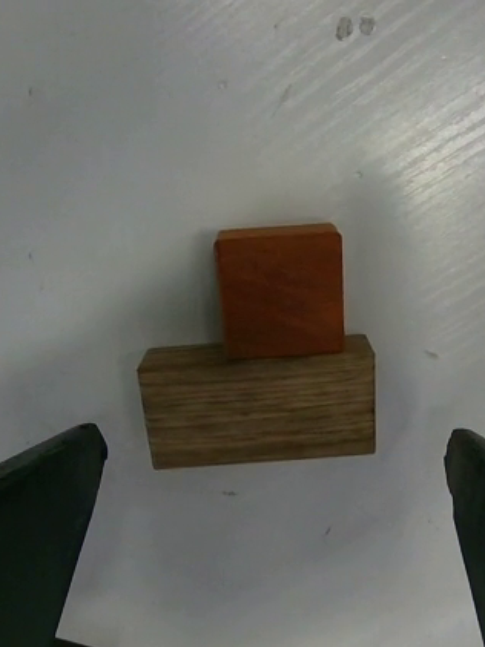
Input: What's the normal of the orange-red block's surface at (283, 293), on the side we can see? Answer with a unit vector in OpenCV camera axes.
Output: [-0.03, 0.31, -0.95]
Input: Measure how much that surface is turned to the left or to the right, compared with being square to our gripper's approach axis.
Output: Right by 4 deg.
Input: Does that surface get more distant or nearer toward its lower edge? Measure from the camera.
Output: More distant.
